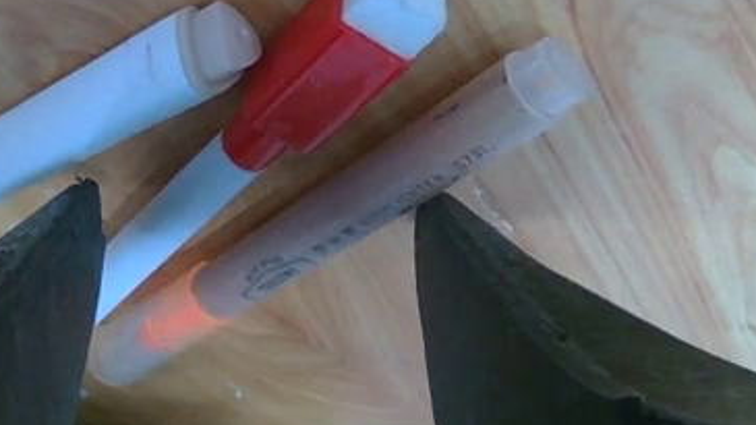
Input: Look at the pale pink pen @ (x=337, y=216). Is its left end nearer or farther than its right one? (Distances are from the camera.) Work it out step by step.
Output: Ends: left (x=92, y=371); right (x=581, y=61)
Axis, right to left (right, down, forward): (-0.71, 0.44, 0.55)
Result: farther
